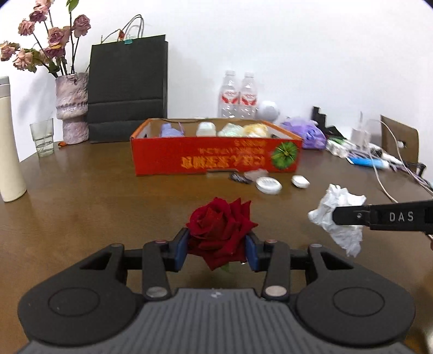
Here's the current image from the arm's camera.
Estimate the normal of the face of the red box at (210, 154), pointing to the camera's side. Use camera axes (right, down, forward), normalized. x=0.17, y=0.46, z=-0.87
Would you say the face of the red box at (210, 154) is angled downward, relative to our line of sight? Yep
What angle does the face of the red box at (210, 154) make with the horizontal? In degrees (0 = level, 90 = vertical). 87°
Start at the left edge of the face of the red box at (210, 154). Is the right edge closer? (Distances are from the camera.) Nope
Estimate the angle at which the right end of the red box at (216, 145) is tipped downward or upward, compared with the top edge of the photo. Downward by 1°
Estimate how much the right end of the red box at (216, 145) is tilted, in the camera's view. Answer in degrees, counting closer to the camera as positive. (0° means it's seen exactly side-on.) -4
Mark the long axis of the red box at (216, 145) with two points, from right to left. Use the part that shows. (301, 149) and (130, 146)
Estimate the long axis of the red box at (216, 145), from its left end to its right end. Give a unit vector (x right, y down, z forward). x=1.00, y=0.01, z=0.06
